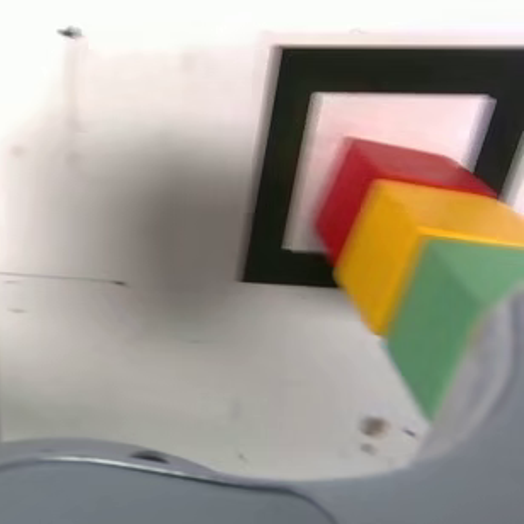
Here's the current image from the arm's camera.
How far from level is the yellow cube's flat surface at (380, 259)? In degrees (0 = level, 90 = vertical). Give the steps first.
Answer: Normal (right, down, forward): [-0.95, -0.14, -0.29]
Up: [0.17, 0.48, -0.86]
Result: 89 degrees
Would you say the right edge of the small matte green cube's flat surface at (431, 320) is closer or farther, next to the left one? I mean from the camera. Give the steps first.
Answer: Normal (right, down, forward): [-0.93, -0.08, -0.36]
Result: closer
